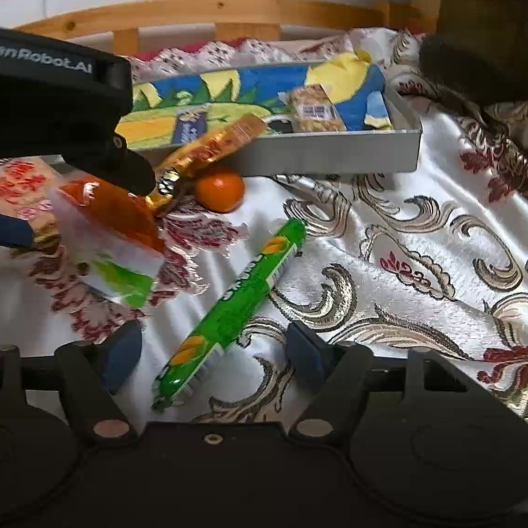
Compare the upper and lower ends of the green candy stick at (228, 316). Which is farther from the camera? Upper
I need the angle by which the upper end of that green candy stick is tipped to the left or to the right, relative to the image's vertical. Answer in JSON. {"direction": "right", "degrees": 38}
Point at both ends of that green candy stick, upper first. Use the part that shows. (300, 220) and (153, 408)
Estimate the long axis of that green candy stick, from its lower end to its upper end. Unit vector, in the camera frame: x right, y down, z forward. x=0.46, y=-0.61, z=0.64
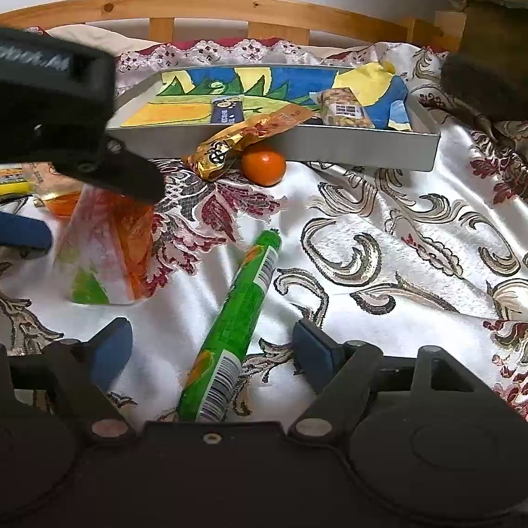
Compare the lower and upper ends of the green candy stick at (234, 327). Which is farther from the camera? Upper
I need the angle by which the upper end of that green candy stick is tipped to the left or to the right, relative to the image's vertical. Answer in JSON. {"direction": "right", "degrees": 22}
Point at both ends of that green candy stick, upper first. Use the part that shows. (271, 228) and (194, 425)
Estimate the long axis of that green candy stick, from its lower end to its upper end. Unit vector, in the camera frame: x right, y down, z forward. x=0.19, y=-0.55, z=0.81
